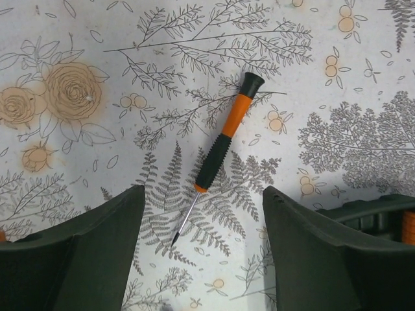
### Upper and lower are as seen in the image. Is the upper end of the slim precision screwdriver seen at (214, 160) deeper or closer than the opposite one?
Closer

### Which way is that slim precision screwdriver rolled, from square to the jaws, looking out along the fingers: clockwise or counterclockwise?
CW

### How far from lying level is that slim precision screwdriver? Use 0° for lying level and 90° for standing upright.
4 degrees

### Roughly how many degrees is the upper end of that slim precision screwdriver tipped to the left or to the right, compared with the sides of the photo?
Right by 26 degrees

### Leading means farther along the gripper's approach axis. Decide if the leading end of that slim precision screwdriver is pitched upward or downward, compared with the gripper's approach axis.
Up

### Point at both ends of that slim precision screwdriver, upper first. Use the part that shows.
(256, 74) and (172, 246)

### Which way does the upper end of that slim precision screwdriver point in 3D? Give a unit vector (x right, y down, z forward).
(0.43, -0.89, -0.14)

